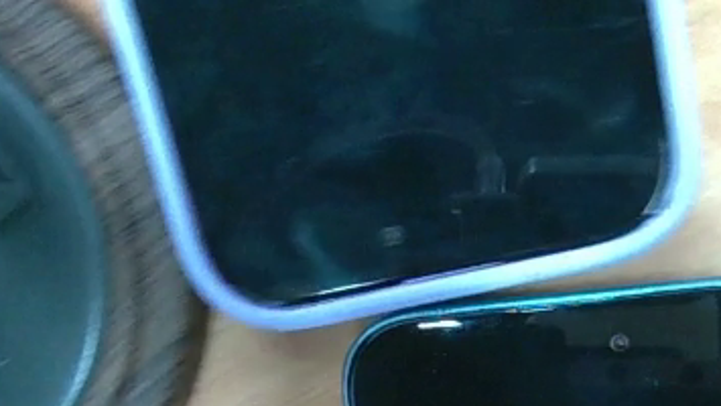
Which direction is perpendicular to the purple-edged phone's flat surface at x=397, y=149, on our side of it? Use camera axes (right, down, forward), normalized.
[-0.22, -0.04, -0.97]

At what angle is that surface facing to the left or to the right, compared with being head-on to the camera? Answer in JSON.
{"direction": "left", "degrees": 11}

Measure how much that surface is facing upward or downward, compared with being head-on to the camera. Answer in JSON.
{"direction": "up", "degrees": 6}

